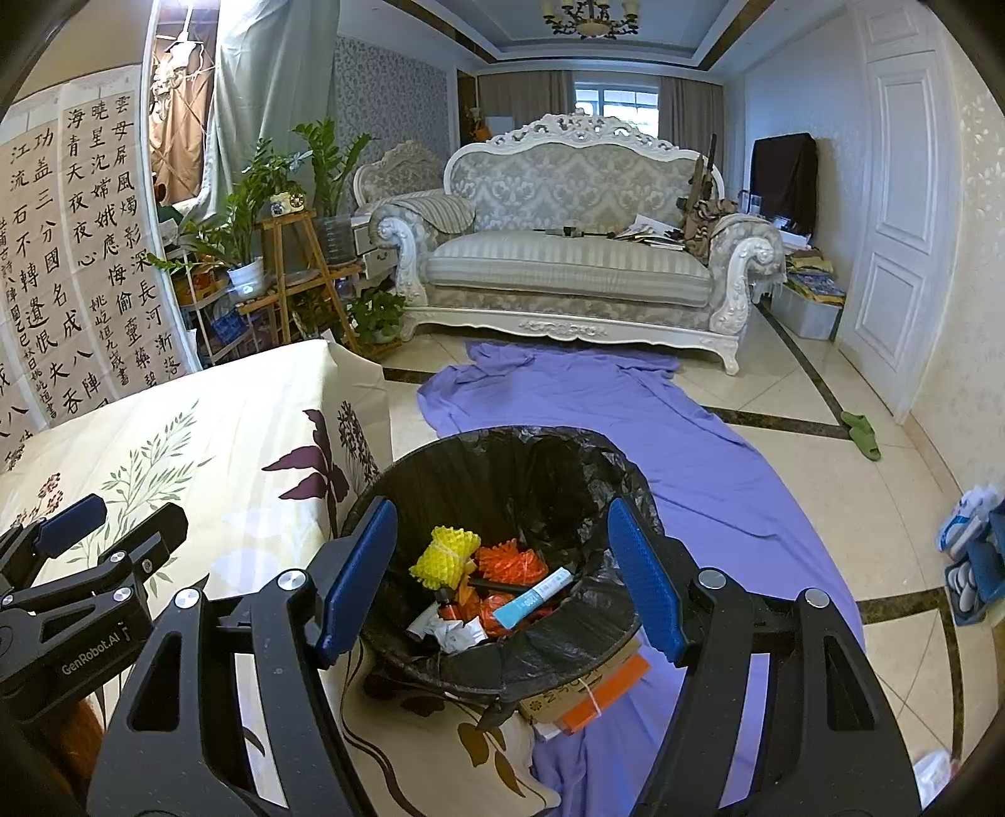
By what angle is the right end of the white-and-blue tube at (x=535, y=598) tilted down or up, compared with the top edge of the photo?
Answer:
up by 36°
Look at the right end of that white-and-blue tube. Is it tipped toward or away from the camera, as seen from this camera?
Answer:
away
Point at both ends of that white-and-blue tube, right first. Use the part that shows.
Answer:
(x=570, y=571) and (x=498, y=623)
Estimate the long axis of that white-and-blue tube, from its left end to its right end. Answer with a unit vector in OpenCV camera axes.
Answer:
[0.76, -0.30, 0.57]
